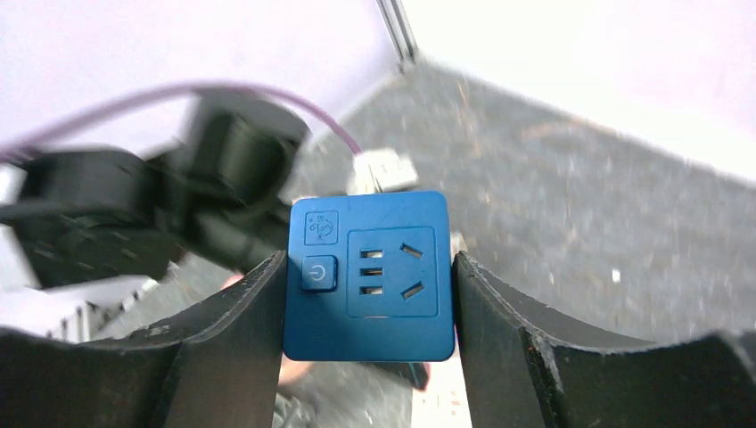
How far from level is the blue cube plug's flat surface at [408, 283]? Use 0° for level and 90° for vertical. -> 25 degrees
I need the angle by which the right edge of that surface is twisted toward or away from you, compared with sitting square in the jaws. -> toward me by 7 degrees
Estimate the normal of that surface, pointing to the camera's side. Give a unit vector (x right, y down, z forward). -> (-0.12, -0.26, -0.96)
